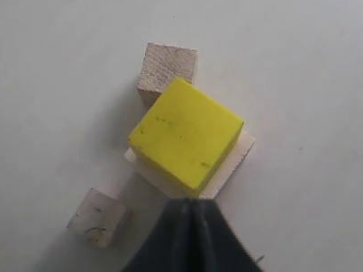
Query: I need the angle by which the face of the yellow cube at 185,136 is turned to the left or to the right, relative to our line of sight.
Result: 2° to the left
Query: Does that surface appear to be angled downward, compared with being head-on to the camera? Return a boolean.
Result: false
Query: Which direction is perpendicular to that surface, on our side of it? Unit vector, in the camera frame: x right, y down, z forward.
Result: (-0.05, -0.22, -0.97)
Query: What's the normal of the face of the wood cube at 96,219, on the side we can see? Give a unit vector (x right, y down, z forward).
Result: (-0.03, -0.25, -0.97)
